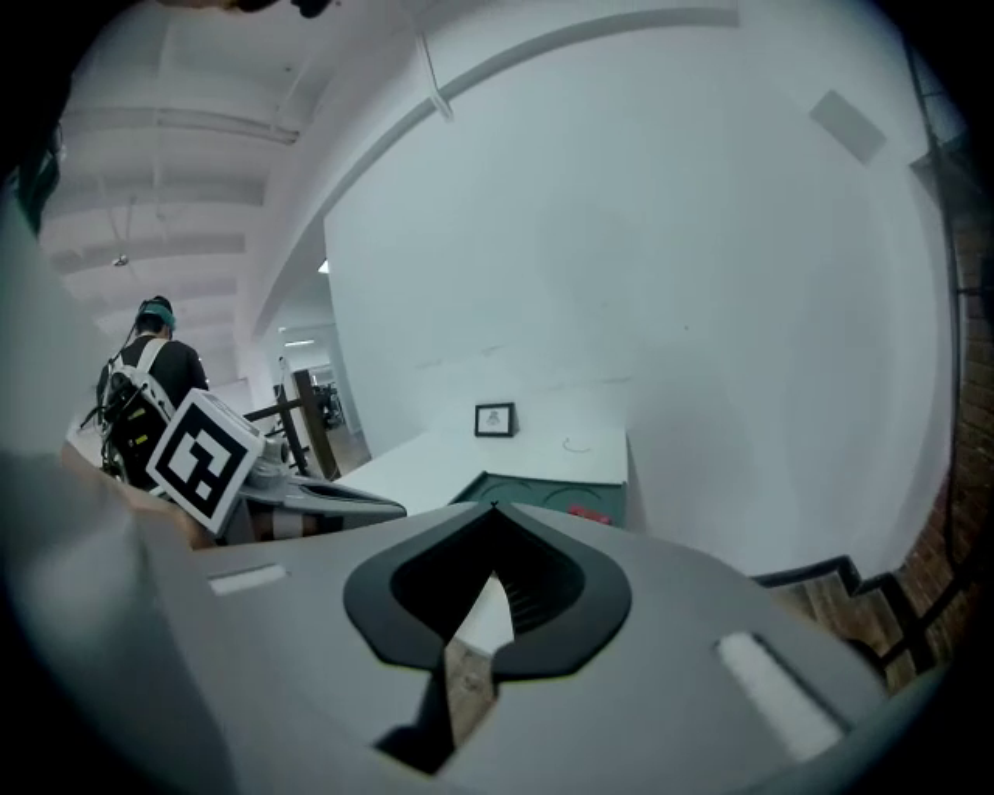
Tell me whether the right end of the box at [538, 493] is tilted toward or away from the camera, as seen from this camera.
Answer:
toward
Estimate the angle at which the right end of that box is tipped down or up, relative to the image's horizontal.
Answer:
7° down
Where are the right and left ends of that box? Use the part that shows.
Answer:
[625, 501] and [455, 481]
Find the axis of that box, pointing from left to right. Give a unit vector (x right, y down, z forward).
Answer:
(0.85, -0.07, -0.52)
